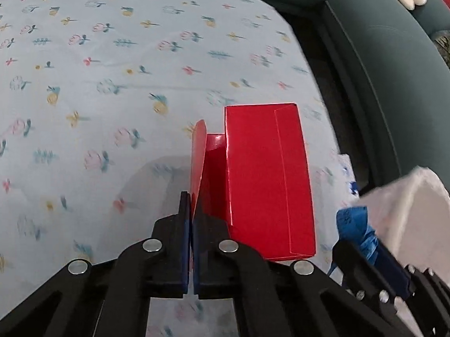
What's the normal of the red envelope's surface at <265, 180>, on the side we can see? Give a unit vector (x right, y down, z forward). x=0.03, y=-0.29, z=-0.96
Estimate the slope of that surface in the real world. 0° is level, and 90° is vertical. 15 deg
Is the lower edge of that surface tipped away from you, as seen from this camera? no
